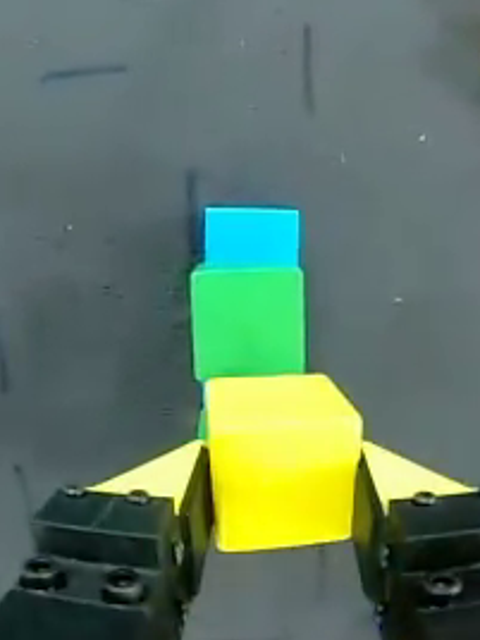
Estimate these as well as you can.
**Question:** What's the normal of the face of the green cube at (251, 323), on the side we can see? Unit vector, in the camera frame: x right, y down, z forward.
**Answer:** (0.03, 0.17, -0.99)

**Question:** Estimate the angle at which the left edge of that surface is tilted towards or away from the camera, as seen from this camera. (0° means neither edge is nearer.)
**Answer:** 3 degrees towards

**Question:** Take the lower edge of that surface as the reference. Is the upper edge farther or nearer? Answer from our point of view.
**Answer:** nearer

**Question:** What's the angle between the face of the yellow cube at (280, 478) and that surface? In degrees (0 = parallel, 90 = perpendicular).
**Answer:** 4 degrees

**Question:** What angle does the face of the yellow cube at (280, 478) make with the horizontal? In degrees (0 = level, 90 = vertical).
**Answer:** 4 degrees

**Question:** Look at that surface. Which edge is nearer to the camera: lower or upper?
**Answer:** upper

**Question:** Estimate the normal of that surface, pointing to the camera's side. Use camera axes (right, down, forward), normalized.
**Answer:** (-0.03, 0.14, -0.99)

